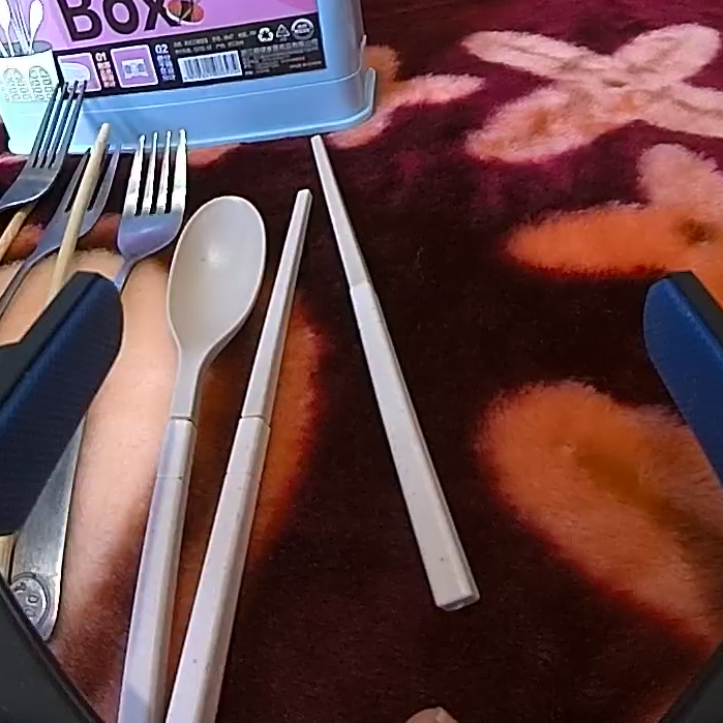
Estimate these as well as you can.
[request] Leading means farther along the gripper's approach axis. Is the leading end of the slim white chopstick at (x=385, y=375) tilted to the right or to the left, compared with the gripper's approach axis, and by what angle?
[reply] 12 degrees to the left
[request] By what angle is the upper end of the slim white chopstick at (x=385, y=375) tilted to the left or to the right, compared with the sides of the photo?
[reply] 17 degrees to the left
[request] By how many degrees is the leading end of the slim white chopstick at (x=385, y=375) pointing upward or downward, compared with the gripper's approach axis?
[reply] 10 degrees upward
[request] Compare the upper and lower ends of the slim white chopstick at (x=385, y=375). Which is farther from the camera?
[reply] the upper end
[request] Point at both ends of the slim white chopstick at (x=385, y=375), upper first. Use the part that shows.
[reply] (x=317, y=135) and (x=460, y=607)
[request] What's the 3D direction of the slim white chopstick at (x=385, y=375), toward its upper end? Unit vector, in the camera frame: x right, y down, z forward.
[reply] x=-0.19, y=-0.74, z=0.64
